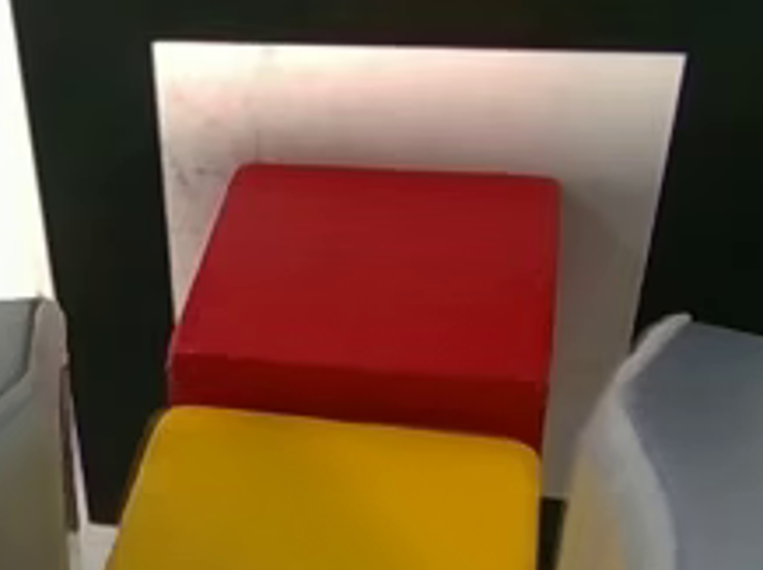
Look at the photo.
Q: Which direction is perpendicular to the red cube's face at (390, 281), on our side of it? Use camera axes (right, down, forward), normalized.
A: [0.03, -0.81, -0.58]
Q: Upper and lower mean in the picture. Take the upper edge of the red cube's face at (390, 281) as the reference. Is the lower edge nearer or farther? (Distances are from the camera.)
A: Nearer.
